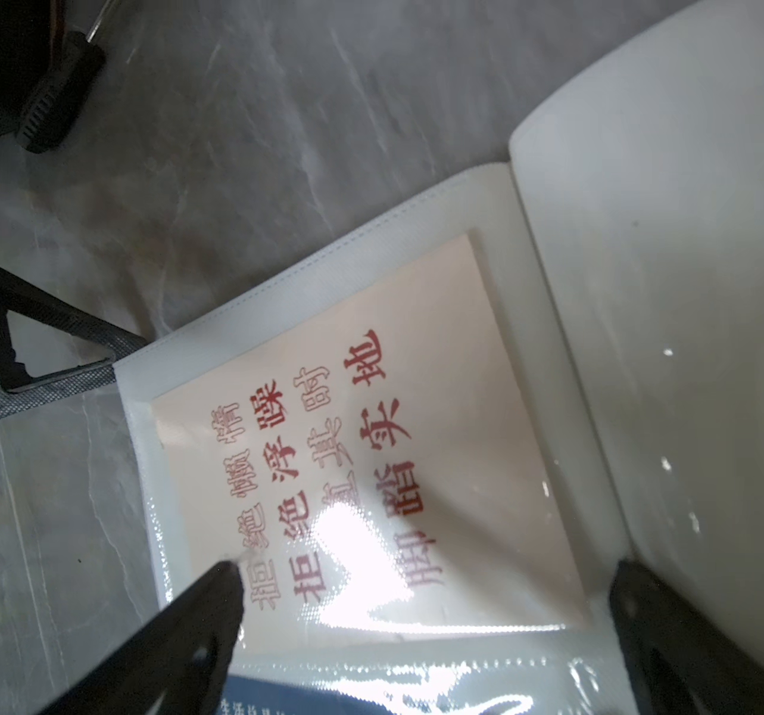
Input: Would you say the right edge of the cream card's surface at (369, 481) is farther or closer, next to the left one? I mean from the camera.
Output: closer
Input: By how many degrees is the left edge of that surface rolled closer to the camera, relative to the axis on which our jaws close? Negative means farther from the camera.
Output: -25
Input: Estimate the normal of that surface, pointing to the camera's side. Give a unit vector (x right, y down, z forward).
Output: [-0.52, 0.03, -0.85]
